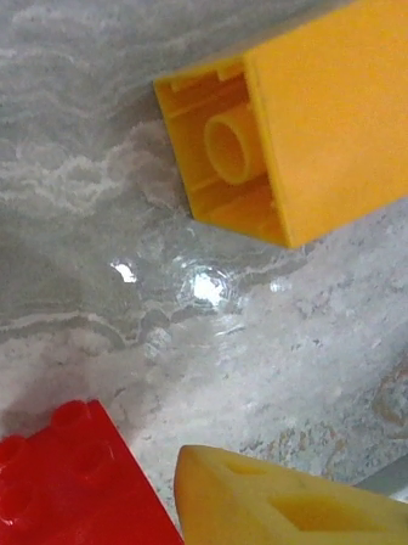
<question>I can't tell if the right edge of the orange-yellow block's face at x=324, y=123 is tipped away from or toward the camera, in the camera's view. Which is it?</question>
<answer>Away.</answer>
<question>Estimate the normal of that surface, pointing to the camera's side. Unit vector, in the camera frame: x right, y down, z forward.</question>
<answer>[0.47, 0.26, -0.85]</answer>
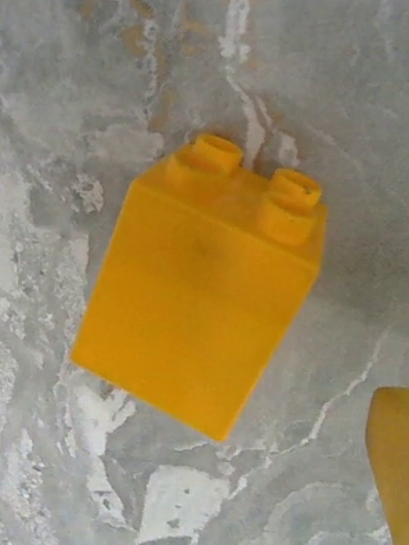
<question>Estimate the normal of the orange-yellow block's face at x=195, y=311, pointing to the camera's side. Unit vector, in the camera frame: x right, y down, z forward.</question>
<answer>[-0.23, 0.39, -0.89]</answer>
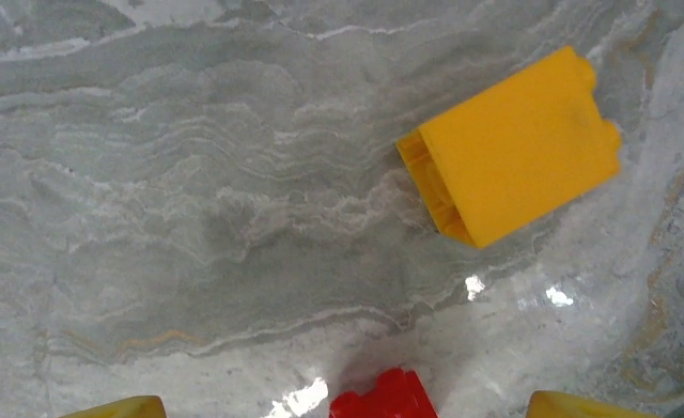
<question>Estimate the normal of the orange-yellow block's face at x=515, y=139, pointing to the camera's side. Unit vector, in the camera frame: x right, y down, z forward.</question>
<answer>[0.06, 0.05, -1.00]</answer>
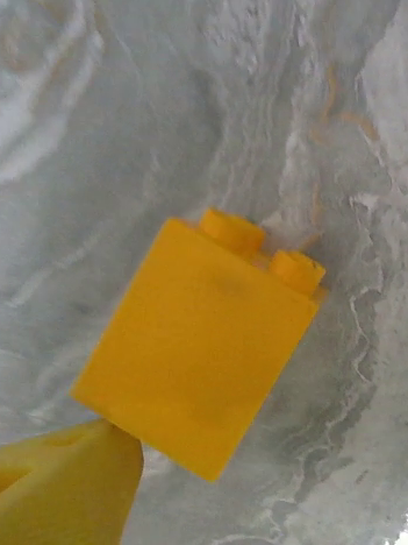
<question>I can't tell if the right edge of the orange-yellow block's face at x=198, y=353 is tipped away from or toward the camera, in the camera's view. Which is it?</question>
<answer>Toward.</answer>
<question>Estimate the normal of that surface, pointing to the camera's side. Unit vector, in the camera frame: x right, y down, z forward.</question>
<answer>[-0.31, 0.04, -0.95]</answer>
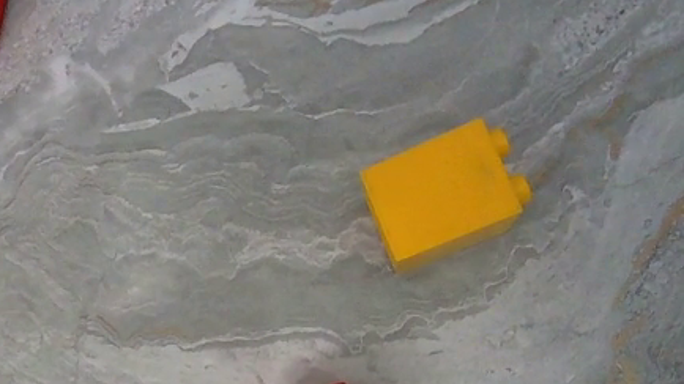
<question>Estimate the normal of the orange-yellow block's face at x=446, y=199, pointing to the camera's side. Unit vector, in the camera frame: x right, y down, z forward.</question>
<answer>[-0.08, -0.24, -0.97]</answer>
